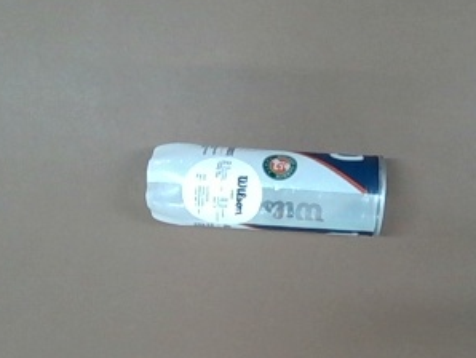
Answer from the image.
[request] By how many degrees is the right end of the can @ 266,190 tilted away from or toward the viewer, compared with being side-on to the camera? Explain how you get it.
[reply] Ends: right 385,198; left 146,183
Axis, left to right (right, down, forward): [0.99, 0.06, -0.11]
Result: toward the viewer by 4 deg
